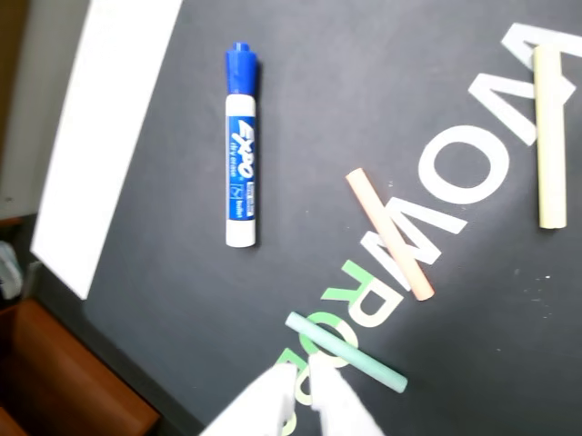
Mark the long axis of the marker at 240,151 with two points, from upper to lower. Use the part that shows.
239,41 and 240,246

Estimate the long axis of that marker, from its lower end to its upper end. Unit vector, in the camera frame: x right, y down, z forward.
(0.03, -0.98, -0.20)

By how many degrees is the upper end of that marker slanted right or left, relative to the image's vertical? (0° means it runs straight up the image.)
0°

